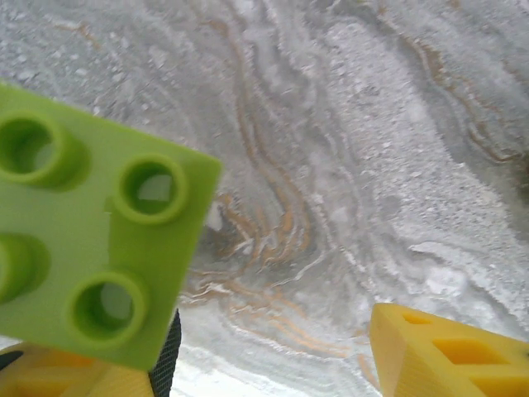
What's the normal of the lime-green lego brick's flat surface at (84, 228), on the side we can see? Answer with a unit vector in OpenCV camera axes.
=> (0.16, 0.02, -0.99)
